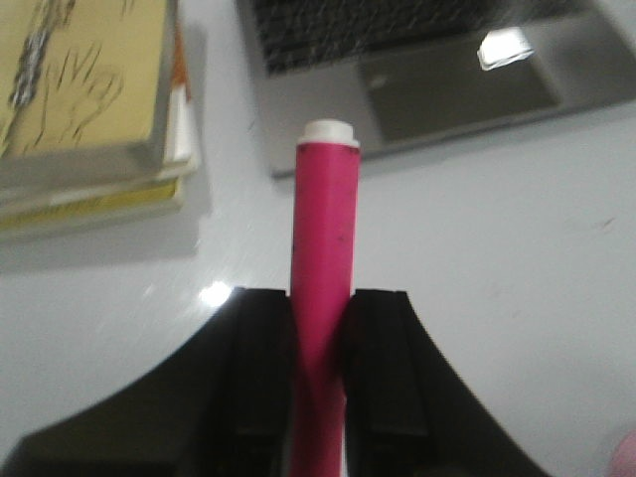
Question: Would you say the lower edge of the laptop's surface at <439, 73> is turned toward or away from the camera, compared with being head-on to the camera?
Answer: toward

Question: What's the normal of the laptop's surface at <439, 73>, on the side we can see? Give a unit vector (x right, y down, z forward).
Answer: (-0.02, -0.48, -0.88)

